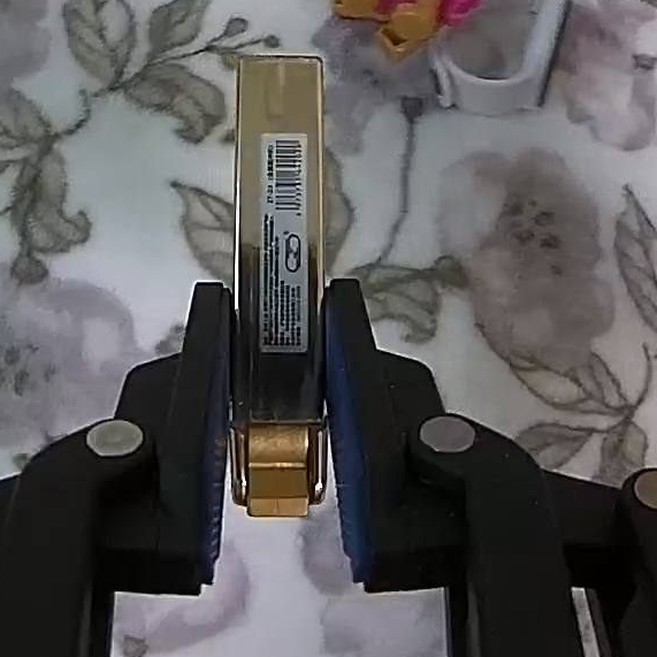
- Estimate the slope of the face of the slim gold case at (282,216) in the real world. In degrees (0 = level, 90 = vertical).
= 7 degrees
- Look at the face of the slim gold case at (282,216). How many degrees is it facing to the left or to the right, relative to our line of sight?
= 1 degree to the right
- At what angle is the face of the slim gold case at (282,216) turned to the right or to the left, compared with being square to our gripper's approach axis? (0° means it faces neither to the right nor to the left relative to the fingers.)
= 1 degree to the left
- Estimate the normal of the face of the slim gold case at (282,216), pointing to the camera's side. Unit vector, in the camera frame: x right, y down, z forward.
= (0.09, -0.01, -1.00)
